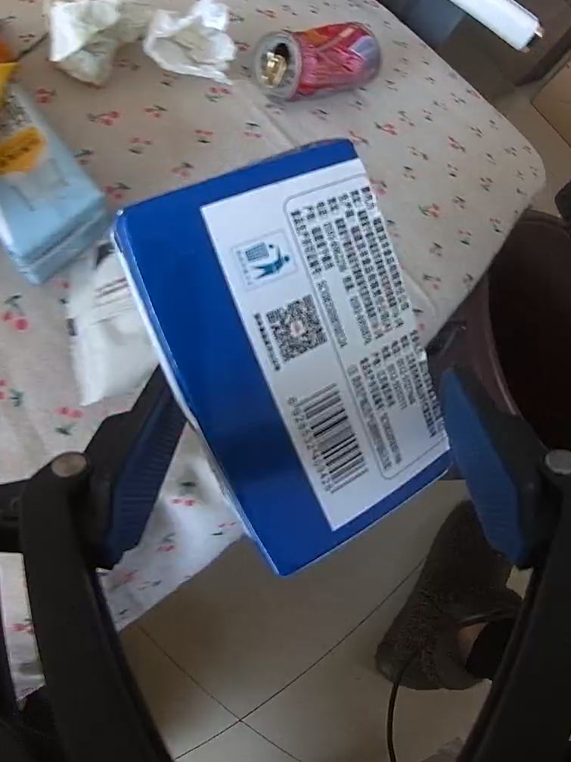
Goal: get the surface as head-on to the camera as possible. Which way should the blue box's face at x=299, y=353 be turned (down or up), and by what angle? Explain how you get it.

Normal (right, down, forward): (0.37, 0.27, -0.89)
Result: turn it 14° up

